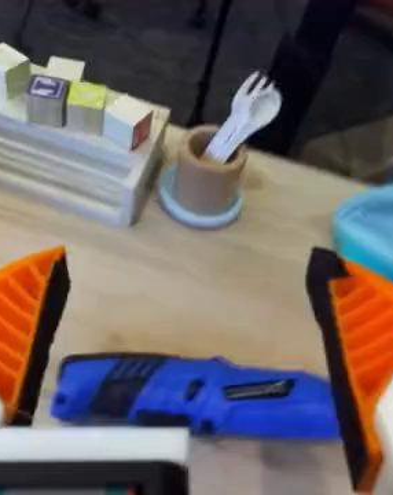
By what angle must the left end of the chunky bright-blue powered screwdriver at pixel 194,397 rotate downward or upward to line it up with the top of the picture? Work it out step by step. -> Ends: left 55,382; right 338,412
Result: Turn it downward by 6 degrees.
